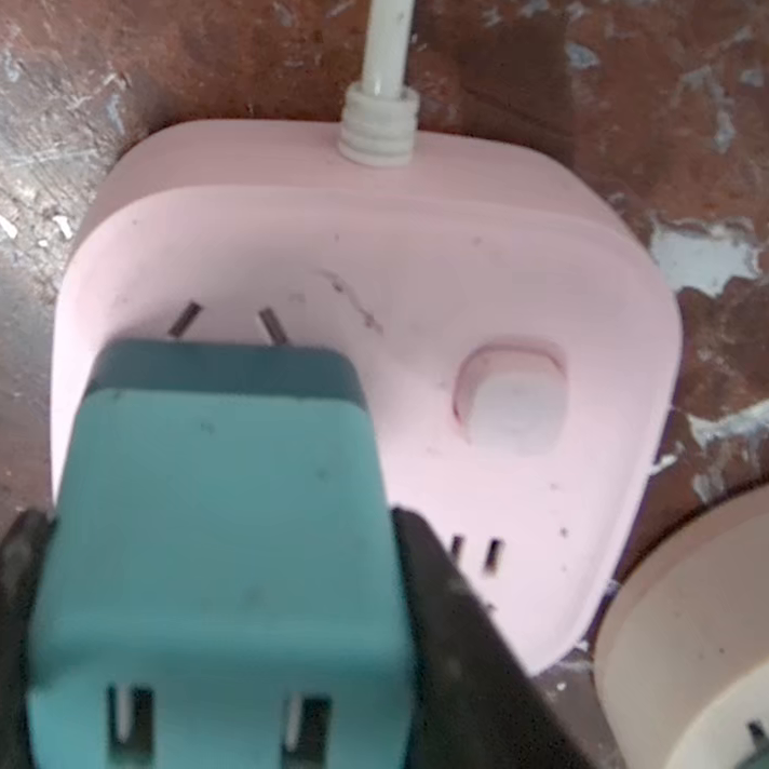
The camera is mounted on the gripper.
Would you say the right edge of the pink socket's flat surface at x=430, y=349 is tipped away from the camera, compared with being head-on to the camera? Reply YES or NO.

YES

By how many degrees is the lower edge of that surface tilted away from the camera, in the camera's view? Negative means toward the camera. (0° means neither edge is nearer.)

36

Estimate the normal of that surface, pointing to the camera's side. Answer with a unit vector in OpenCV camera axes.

[0.16, 0.61, -0.78]

